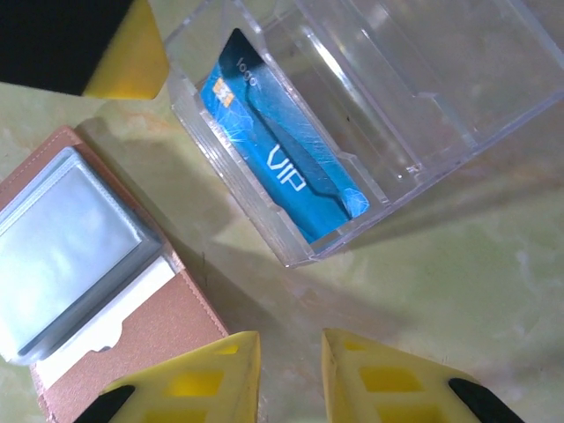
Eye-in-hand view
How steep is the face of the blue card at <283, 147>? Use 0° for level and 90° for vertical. 36°
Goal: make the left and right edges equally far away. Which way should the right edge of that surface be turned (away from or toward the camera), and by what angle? turn it 33° away from the camera
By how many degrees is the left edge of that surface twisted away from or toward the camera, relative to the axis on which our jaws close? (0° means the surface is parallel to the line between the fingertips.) 31° away from the camera
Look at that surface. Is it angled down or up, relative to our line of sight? down
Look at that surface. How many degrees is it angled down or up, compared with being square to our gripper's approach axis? 1° down
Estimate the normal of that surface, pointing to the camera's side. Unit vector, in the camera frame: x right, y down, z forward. (-0.53, 0.38, -0.76)
